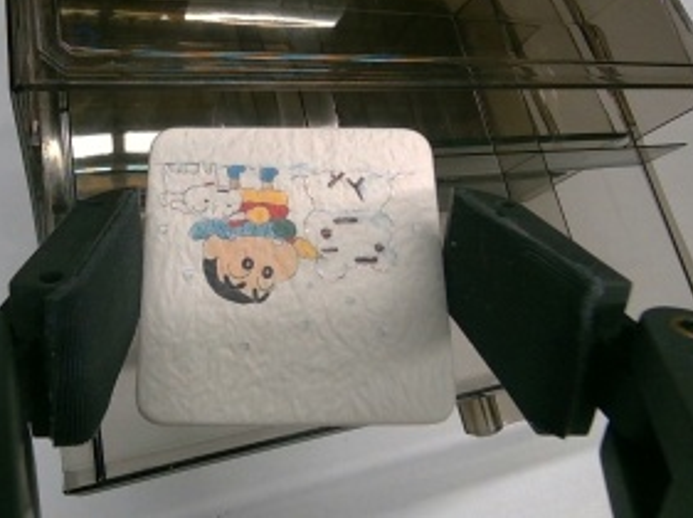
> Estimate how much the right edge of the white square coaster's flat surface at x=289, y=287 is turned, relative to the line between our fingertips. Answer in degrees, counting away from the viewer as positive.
2
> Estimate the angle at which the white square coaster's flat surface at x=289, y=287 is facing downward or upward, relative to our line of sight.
upward by 9°
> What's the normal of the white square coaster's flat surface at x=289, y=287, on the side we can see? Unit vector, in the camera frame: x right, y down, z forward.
(0.20, -0.20, -0.96)
